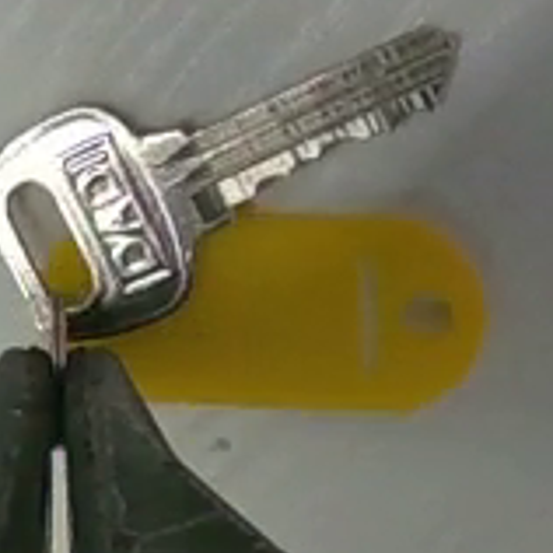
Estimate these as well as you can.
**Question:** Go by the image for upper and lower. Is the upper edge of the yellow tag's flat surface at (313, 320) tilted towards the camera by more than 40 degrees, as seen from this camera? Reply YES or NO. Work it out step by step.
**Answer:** Normal (right, down, forward): [-0.08, 0.36, -0.93]
Result: NO

